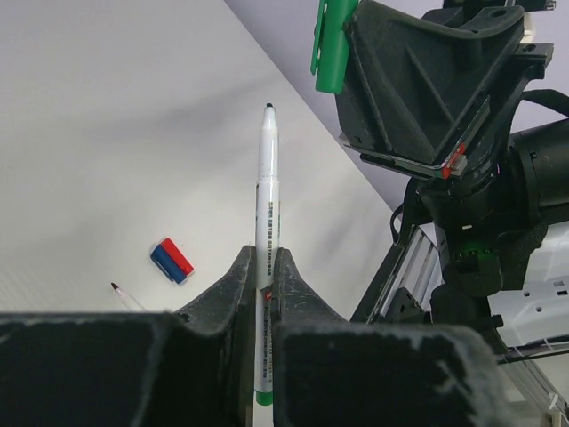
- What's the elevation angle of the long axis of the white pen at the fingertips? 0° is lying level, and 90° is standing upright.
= 27°
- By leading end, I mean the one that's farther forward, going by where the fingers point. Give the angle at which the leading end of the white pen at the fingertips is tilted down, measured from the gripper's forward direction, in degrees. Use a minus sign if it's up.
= -37
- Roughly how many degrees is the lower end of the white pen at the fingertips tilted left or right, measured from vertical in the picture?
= Left by 2°
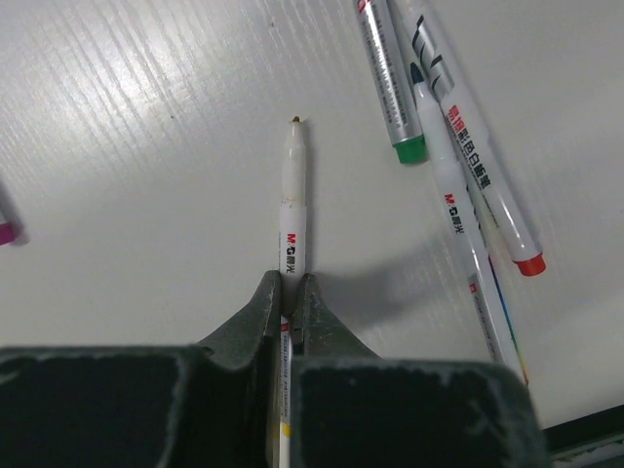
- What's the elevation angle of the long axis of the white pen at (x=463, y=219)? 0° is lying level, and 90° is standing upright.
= 0°
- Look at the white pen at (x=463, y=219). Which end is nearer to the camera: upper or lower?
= The upper end
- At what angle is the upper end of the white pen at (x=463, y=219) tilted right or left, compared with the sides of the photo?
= Left by 17°
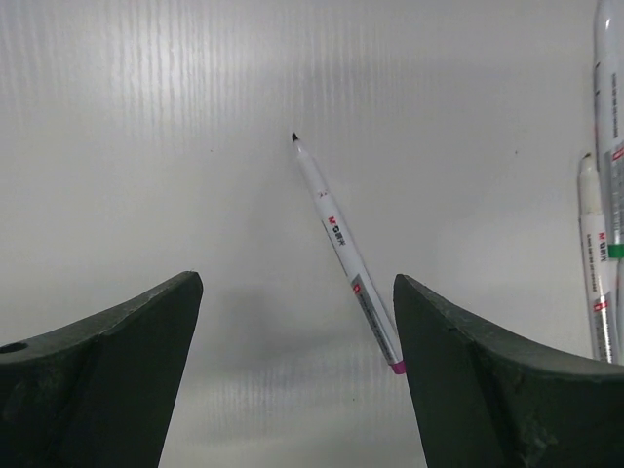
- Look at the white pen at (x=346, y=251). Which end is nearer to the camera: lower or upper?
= The upper end
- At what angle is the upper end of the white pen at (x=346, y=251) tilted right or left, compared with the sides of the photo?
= Left by 25°
